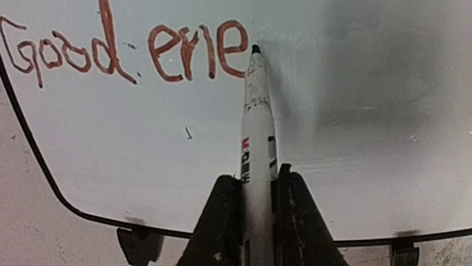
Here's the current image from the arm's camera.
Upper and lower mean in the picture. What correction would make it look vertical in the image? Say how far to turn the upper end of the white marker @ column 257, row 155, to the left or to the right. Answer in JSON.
{"turn": "none", "degrees": 0}
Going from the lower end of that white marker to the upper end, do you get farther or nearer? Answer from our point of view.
farther
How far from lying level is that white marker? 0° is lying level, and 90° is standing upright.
28°
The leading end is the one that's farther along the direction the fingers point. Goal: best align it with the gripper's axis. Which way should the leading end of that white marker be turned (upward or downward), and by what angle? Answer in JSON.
{"turn": "up", "degrees": 4}
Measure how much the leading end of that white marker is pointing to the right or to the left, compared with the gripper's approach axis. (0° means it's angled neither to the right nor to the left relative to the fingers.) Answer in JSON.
{"direction": "none", "degrees": 0}
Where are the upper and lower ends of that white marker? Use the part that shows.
column 256, row 45 and column 257, row 265
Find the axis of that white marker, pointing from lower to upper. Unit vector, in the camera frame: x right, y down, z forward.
(0.04, -0.68, 0.74)
